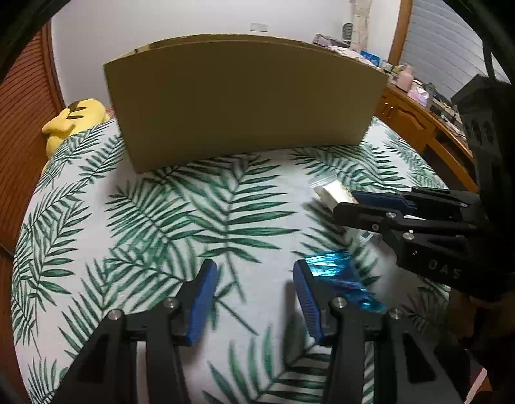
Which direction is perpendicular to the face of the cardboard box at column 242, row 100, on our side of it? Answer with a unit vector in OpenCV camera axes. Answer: x=0.33, y=0.78, z=-0.54
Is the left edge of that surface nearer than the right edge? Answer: Yes
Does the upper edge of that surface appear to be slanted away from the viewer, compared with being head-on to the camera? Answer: No
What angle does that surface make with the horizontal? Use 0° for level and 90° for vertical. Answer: 87 degrees
